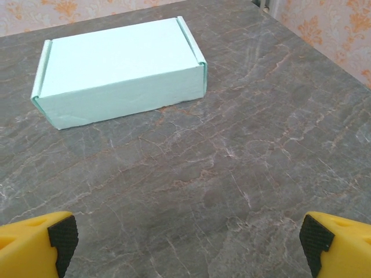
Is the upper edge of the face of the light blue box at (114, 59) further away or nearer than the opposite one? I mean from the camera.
Further away
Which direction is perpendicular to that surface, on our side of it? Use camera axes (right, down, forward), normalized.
[-0.07, -0.60, -0.80]
